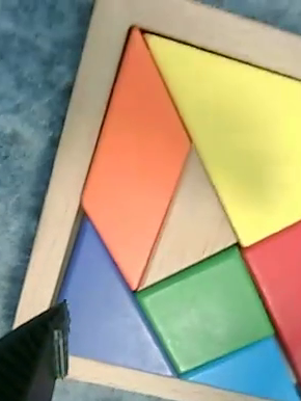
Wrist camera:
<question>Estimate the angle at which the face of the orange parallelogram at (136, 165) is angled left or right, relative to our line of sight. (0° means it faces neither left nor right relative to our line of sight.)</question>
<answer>Right by 8°.</answer>
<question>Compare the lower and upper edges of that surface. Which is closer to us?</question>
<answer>Upper.</answer>
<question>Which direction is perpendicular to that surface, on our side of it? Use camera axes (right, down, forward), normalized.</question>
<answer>[0.16, 0.26, -0.95]</answer>
